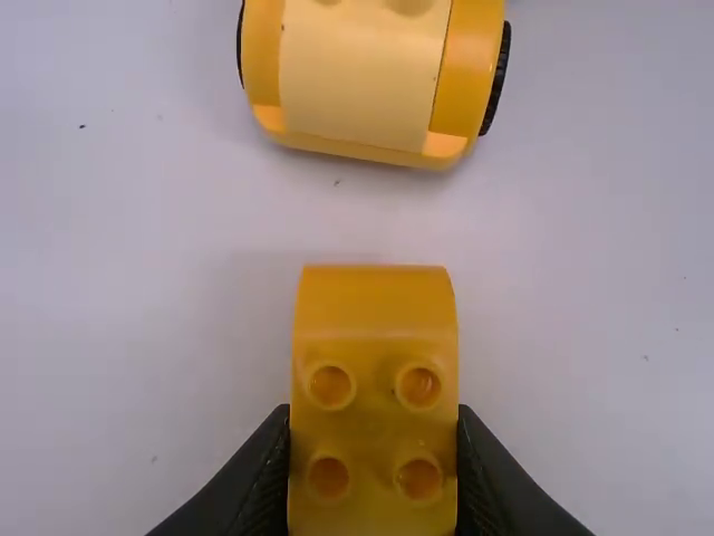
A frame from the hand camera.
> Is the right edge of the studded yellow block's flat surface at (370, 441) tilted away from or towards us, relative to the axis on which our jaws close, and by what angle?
1° towards
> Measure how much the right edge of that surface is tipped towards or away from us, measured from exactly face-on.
1° towards
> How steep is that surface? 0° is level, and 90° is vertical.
2°
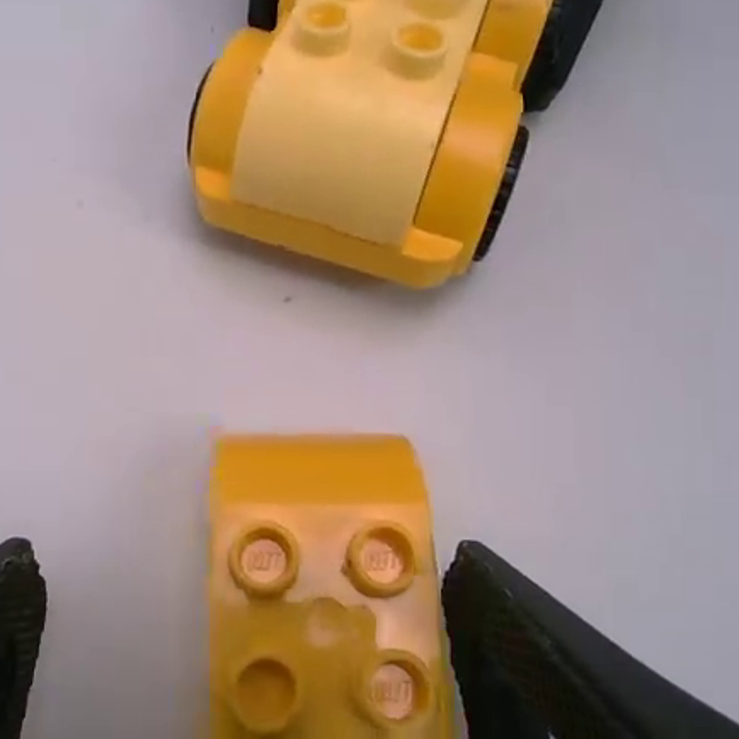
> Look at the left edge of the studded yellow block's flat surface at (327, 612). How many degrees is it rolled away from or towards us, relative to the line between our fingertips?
4° away
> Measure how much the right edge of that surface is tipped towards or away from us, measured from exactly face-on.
3° away
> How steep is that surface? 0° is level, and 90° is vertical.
3°
